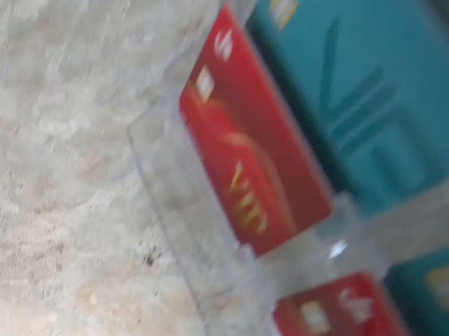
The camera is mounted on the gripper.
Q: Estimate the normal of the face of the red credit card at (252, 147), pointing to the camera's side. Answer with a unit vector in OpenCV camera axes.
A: (-0.83, 0.21, -0.52)
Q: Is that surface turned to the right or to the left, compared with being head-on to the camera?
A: left
